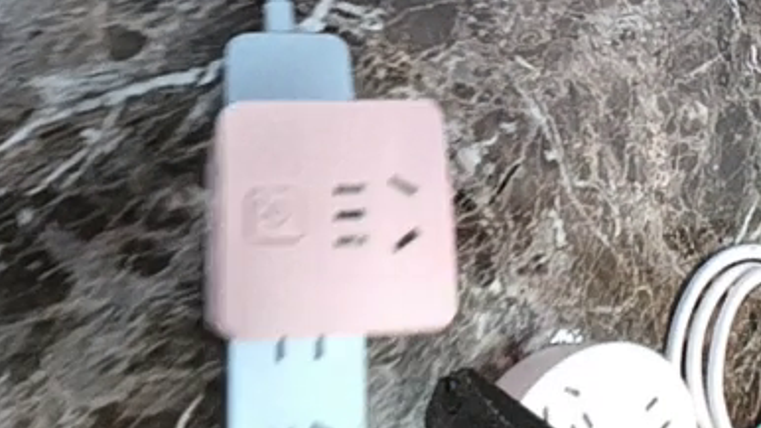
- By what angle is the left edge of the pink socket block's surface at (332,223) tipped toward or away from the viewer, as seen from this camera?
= Toward by 13°.
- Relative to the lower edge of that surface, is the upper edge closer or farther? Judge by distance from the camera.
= Farther.
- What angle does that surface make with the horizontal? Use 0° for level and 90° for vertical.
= 1°.
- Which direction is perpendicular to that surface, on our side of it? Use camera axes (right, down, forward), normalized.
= [0.29, -0.16, -0.94]
